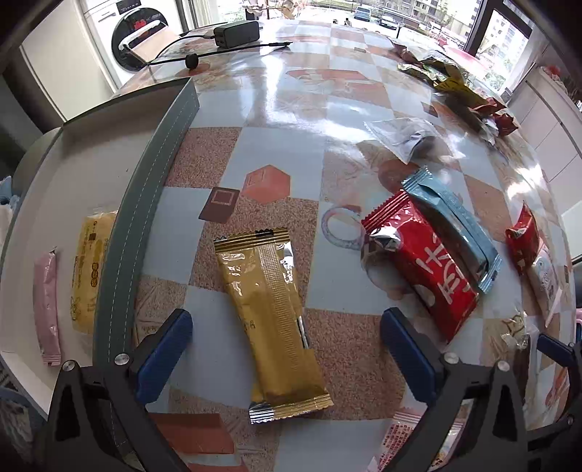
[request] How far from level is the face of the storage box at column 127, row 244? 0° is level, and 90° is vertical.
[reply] 86 degrees
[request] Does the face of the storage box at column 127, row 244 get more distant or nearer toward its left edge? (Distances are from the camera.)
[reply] nearer
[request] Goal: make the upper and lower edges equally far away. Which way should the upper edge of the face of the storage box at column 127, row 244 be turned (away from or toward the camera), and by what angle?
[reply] turn it 3 degrees away from the camera
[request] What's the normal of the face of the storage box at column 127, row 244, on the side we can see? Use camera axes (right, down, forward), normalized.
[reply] (1.00, 0.04, 0.05)
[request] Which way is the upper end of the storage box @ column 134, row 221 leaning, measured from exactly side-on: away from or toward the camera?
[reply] away
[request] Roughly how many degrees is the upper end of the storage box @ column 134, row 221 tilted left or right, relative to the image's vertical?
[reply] 16 degrees right
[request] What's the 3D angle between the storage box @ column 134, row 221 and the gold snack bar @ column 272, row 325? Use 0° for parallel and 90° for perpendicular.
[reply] 18 degrees
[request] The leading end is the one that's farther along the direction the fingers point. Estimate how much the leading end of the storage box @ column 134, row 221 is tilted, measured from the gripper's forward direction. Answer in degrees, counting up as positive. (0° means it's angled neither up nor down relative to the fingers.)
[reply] 55
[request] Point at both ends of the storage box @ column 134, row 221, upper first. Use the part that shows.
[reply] column 197, row 84 and column 115, row 370
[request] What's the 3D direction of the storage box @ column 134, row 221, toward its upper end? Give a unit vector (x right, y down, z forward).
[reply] (0.02, -0.92, 0.39)
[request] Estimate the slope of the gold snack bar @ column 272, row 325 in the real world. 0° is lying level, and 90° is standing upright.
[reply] 2 degrees
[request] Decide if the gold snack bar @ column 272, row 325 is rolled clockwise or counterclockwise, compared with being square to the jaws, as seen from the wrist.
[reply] counterclockwise
